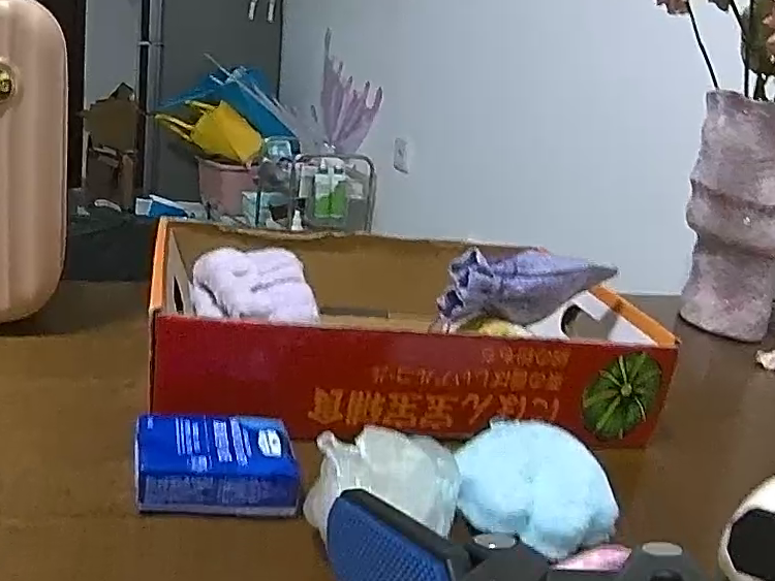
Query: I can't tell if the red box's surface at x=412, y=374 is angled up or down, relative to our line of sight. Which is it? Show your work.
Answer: Normal (right, down, forward): [0.24, 0.33, -0.91]
Result: down
